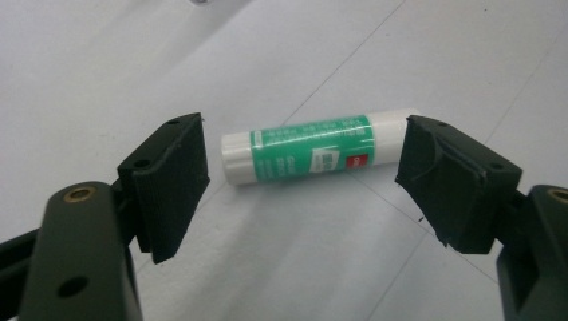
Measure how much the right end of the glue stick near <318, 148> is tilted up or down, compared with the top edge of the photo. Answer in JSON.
{"direction": "up", "degrees": 9}
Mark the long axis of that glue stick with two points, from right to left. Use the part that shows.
<421, 132> and <223, 163>
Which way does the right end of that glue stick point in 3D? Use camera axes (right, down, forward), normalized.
[0.99, -0.16, 0.01]
